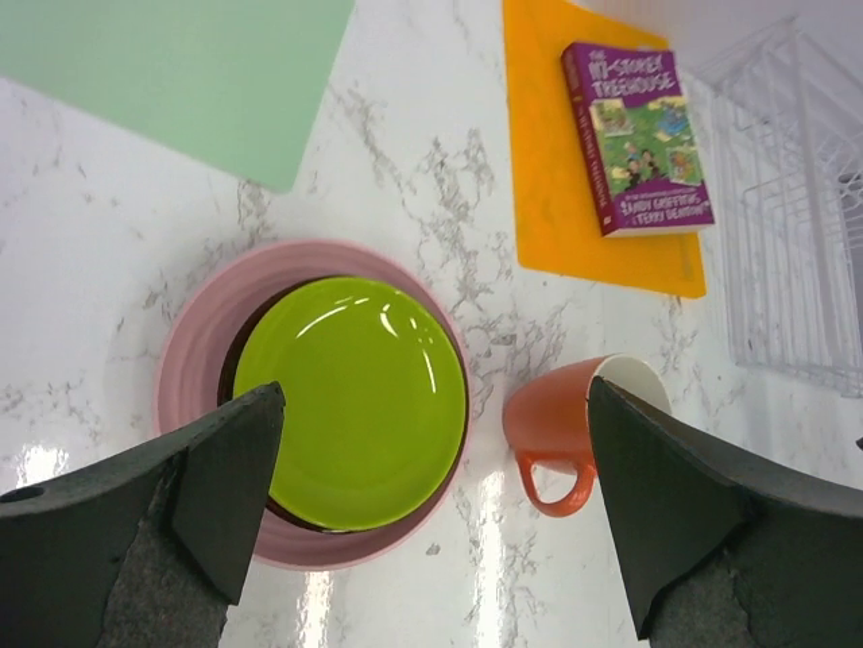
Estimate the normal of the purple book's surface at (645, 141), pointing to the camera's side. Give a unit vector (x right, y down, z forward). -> (0.35, -0.20, -0.92)
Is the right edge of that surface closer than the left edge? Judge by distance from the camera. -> no
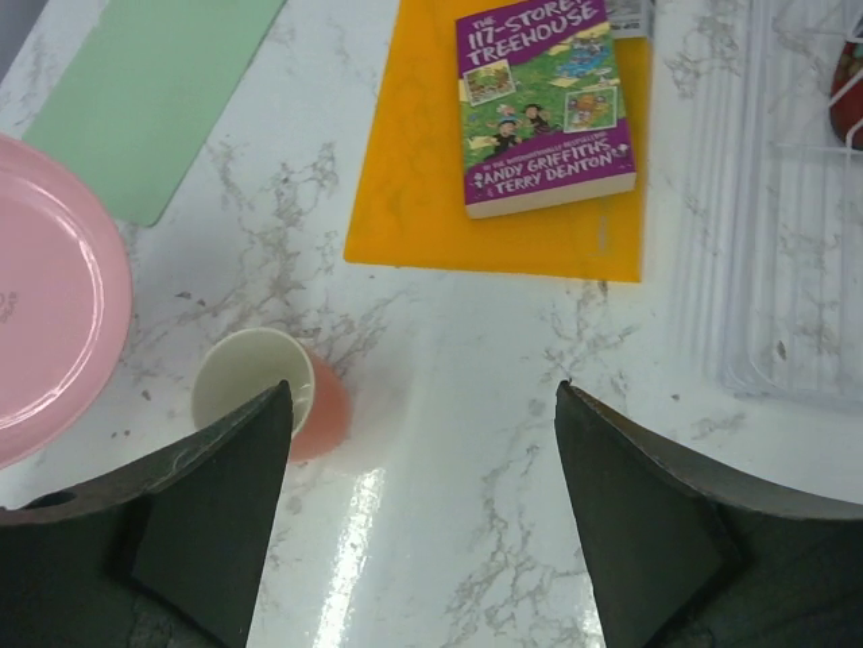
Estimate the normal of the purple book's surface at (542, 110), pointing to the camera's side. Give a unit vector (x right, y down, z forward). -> (-0.32, -0.31, -0.90)
